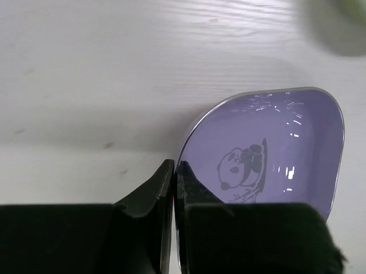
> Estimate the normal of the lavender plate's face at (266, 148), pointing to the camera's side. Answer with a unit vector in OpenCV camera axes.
x=0.13, y=0.26, z=-0.96
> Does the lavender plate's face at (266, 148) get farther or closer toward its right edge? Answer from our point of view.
farther
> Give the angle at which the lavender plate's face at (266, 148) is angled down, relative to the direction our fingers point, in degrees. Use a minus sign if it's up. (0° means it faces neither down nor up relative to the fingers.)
-35
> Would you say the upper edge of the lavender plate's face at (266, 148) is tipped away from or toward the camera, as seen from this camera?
toward
